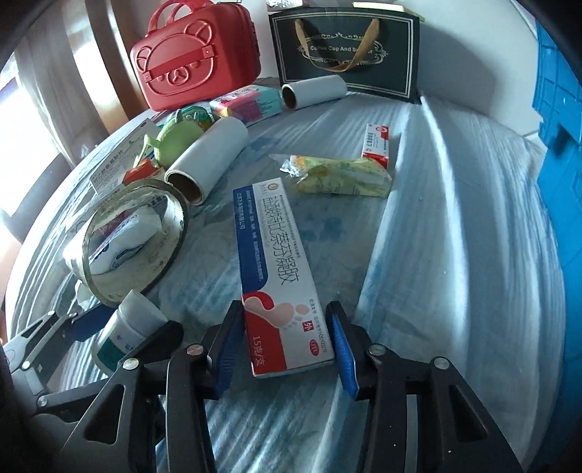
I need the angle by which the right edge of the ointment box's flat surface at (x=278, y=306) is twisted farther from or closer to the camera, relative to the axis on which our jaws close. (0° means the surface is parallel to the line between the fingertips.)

5° closer

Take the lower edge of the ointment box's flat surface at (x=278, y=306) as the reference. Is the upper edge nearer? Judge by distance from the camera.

no

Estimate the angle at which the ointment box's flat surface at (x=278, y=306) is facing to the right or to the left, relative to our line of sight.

7° left

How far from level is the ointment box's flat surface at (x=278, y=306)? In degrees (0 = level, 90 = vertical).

4°

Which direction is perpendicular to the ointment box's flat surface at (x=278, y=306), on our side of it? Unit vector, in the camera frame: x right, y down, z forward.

[-0.07, -0.63, -0.78]

